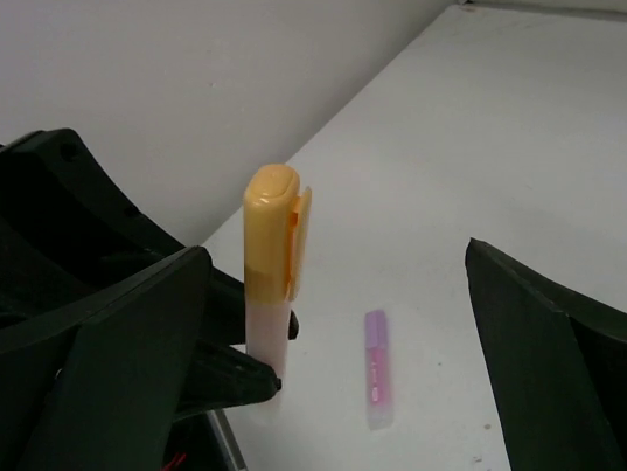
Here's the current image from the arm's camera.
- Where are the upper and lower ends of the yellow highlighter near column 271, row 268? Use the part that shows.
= column 276, row 164 and column 266, row 378
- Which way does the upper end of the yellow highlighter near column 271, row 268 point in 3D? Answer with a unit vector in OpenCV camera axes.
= x=0.08, y=-0.81, z=-0.59
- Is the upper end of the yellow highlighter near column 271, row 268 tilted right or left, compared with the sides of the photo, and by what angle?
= 3° right
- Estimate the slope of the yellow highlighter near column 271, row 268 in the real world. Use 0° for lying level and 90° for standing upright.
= 50°
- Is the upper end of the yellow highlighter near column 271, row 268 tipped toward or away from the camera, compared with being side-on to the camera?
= Toward the camera
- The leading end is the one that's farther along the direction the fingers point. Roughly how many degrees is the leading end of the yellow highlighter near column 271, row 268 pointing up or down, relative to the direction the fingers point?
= 70° up
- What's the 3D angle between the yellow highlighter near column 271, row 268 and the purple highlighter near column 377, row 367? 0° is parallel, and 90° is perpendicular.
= 74°
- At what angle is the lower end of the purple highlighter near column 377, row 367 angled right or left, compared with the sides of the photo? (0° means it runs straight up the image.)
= 2° right
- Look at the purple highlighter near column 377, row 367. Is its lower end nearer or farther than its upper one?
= Nearer
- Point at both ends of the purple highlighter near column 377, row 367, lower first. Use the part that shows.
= column 380, row 429 and column 375, row 310
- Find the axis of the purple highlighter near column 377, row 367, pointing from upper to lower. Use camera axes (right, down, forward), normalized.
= x=-0.06, y=0.78, z=-0.62
